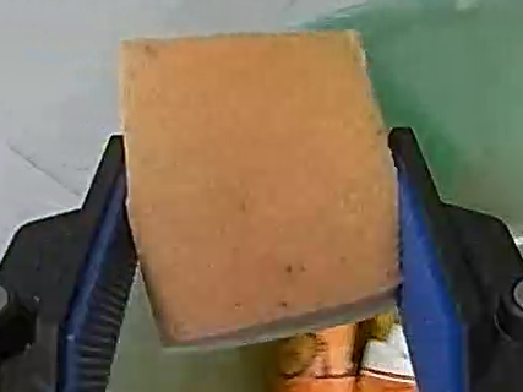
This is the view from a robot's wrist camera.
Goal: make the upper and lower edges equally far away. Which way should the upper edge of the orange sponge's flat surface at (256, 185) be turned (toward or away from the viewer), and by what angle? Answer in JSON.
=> {"turn": "toward", "degrees": 20}
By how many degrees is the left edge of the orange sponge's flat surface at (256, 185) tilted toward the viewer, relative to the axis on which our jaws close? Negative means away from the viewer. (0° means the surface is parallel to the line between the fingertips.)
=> 4
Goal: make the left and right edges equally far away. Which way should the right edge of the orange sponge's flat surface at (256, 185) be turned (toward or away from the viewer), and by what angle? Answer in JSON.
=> {"turn": "toward", "degrees": 5}
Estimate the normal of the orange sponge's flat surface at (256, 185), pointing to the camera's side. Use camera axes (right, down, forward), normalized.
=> [0.08, -0.32, -0.94]
